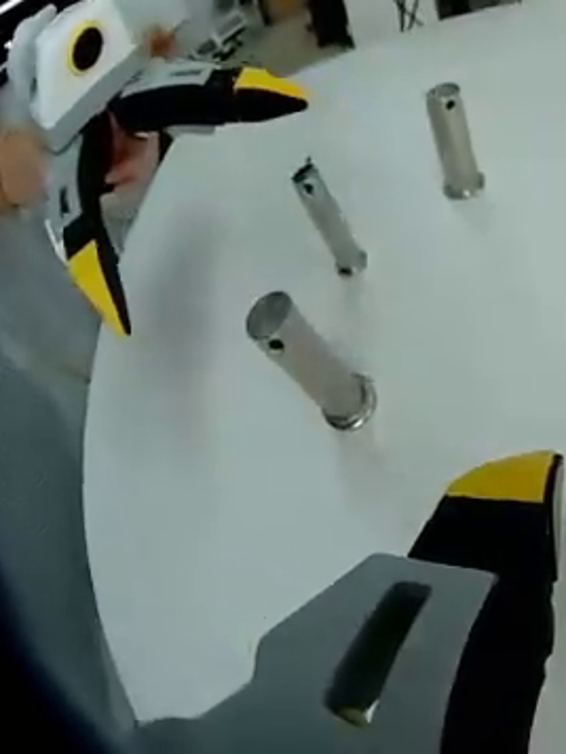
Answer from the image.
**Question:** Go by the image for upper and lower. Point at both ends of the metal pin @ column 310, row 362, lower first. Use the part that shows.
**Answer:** column 367, row 420 and column 258, row 301

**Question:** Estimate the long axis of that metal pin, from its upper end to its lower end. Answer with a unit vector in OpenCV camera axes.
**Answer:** [0.54, 0.48, 0.69]

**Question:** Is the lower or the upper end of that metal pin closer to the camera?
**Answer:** upper

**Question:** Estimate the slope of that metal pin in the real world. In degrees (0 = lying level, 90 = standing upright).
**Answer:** 89 deg

